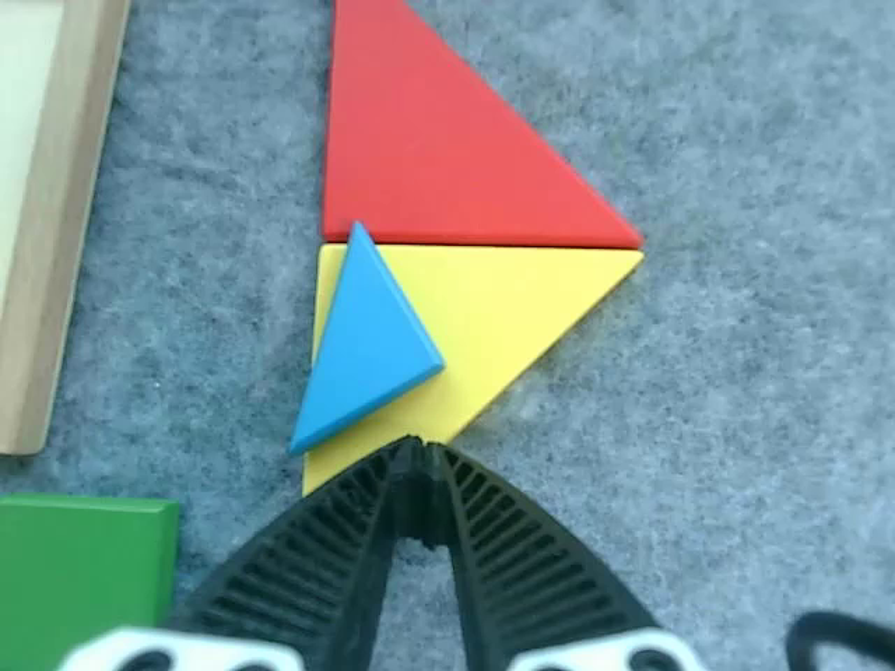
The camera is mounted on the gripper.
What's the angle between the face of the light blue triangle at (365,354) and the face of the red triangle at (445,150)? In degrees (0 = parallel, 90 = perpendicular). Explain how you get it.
Normal (right, down, forward): [-0.14, -0.18, -0.97]
Other normal: [-0.08, -0.18, -0.98]
Result: 4 deg.
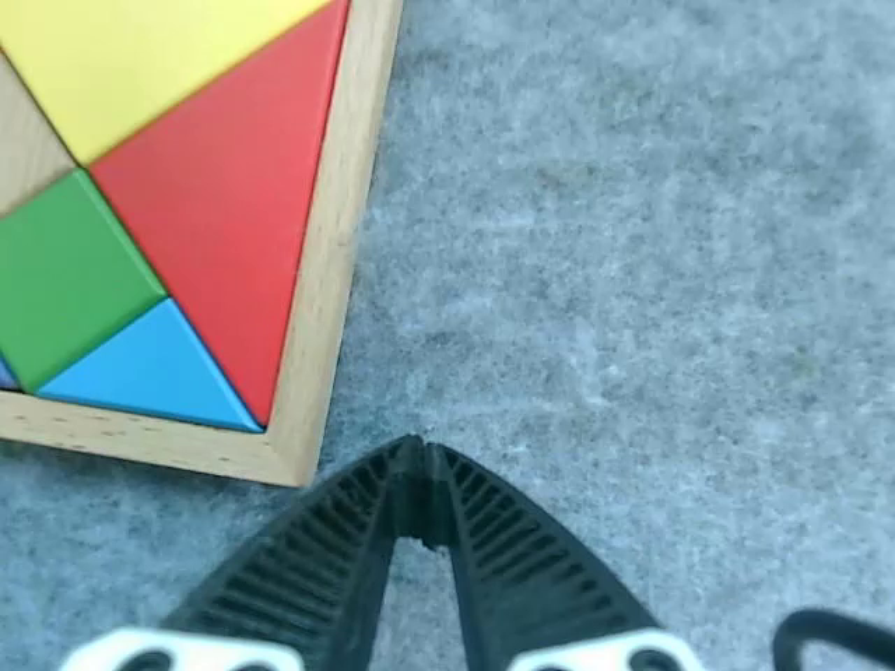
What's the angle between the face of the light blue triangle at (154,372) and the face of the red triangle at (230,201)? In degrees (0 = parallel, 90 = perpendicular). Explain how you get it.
Normal (right, down, forward): [-0.04, -0.12, -0.99]
Other normal: [-0.04, -0.13, -0.99]
Result: 1 deg.
